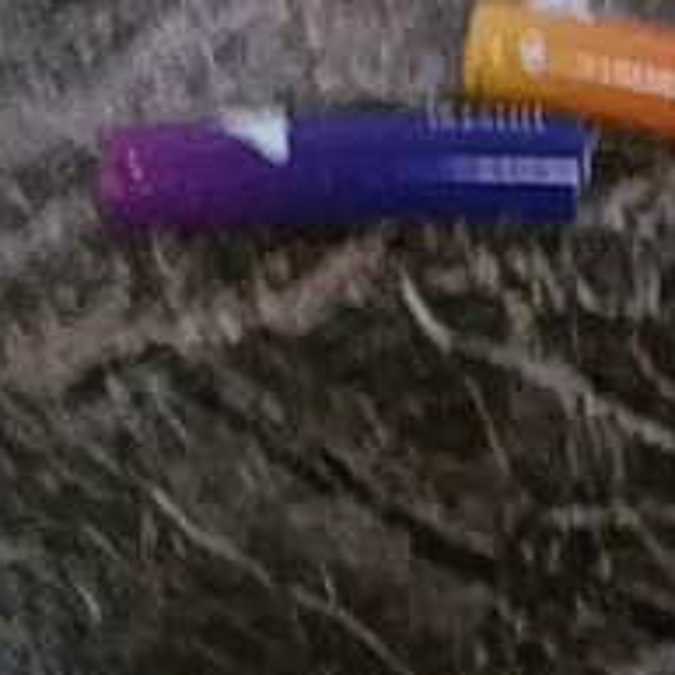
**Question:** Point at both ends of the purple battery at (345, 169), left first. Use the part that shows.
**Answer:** (101, 188) and (587, 168)

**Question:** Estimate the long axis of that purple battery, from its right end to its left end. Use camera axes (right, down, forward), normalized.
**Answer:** x=-1.00, y=0.03, z=-0.02

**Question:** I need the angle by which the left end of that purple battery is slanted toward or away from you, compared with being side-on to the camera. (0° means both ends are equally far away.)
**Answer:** toward by 2 deg

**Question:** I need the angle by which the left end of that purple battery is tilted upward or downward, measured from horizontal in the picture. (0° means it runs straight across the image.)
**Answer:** down by 2 deg

